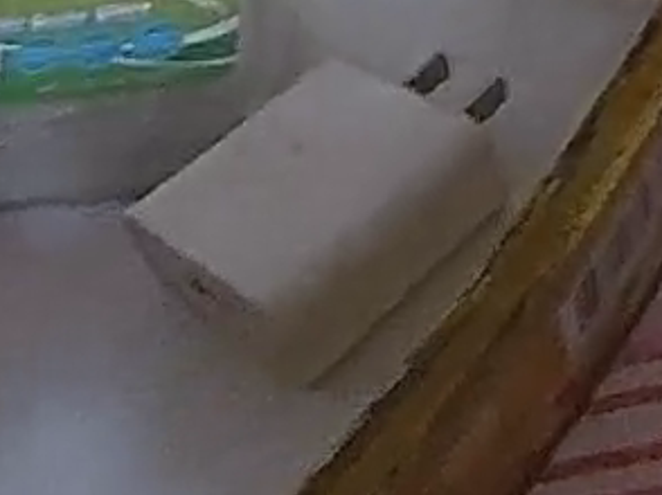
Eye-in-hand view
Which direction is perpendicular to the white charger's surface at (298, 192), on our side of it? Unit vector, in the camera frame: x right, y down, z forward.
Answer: (-0.22, -0.60, -0.77)
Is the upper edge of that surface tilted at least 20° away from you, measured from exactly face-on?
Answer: Yes
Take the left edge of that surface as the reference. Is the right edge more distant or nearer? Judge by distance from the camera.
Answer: Nearer
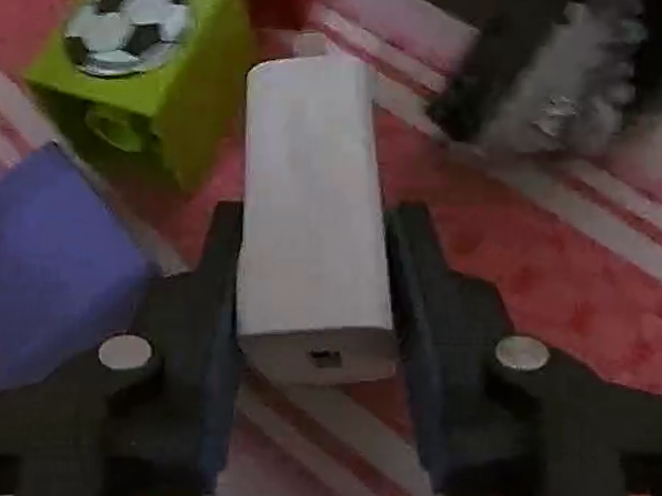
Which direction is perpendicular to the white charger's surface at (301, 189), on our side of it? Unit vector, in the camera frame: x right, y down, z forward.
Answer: (-0.09, -0.28, -0.96)
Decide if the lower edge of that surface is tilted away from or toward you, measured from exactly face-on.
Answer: Toward
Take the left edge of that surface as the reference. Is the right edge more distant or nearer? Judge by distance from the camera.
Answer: Nearer
